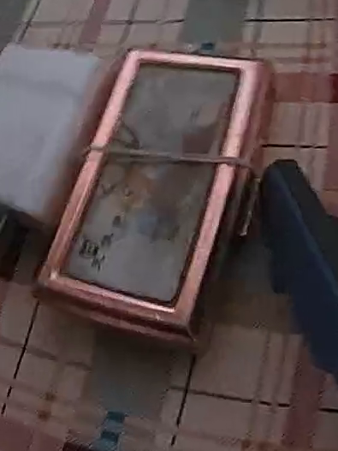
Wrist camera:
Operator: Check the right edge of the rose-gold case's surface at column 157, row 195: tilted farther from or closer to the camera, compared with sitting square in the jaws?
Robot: Closer.
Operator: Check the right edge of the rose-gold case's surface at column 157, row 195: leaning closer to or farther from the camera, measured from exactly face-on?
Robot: Closer.
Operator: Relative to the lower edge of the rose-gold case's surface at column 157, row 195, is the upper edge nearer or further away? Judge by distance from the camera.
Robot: Further away.
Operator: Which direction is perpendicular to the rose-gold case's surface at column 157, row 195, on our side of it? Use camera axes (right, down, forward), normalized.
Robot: [-0.19, -0.29, -0.94]
